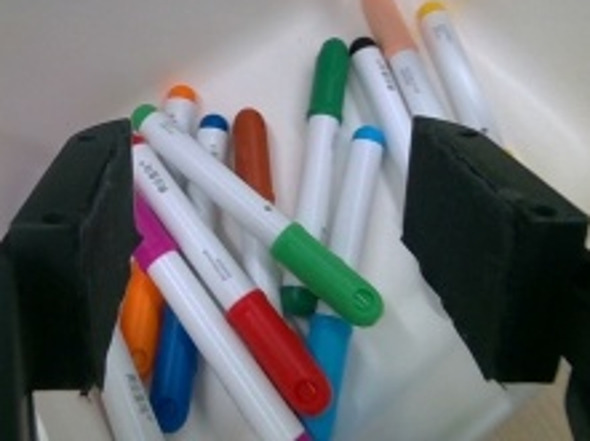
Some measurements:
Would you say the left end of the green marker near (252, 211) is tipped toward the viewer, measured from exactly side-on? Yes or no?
no
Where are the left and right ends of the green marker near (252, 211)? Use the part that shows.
(134, 111) and (378, 318)
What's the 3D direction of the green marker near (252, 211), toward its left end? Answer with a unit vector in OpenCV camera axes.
[-0.76, -0.62, 0.20]
